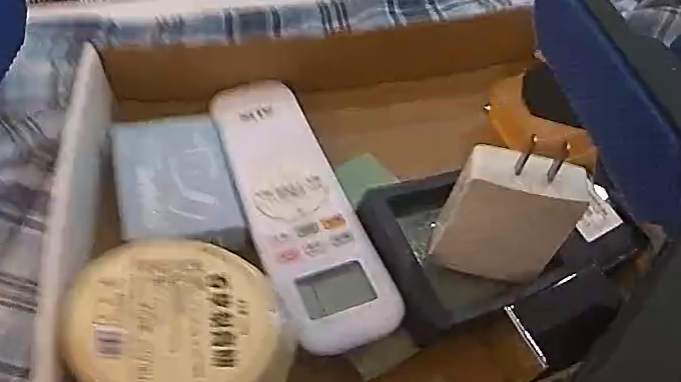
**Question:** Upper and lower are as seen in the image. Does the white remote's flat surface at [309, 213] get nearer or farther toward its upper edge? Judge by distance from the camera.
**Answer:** Farther

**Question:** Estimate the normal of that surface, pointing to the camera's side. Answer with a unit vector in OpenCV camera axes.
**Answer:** x=0.00, y=-0.59, z=-0.81

